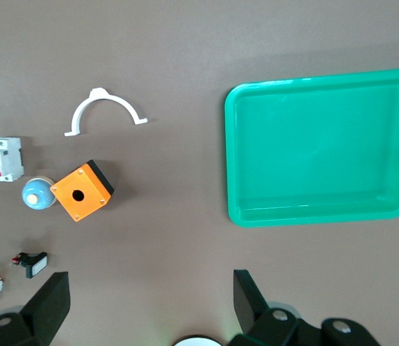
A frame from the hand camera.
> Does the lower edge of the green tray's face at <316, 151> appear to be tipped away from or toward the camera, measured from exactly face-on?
Away
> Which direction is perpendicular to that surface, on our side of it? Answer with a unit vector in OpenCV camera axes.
[0.06, 0.28, -0.96]
